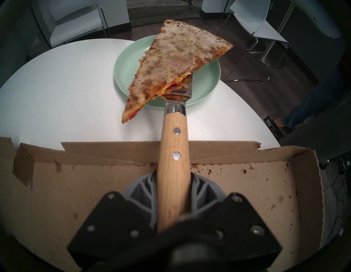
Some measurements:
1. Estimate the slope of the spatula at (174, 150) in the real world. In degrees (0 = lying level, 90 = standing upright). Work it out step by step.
Ends: upper (179, 73); lower (169, 233)
Axis, lower to upper (right, down, forward): (0.05, -0.85, 0.52)
Up: (0.05, -0.38, -0.92)
Result: 9°
